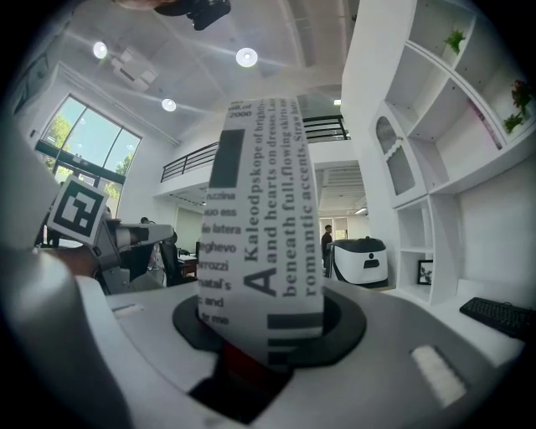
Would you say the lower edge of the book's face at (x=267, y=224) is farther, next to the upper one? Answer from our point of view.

no

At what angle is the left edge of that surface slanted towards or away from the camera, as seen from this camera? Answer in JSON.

{"direction": "away", "degrees": 1}

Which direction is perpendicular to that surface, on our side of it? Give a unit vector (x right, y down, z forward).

(-0.02, -0.24, -0.97)

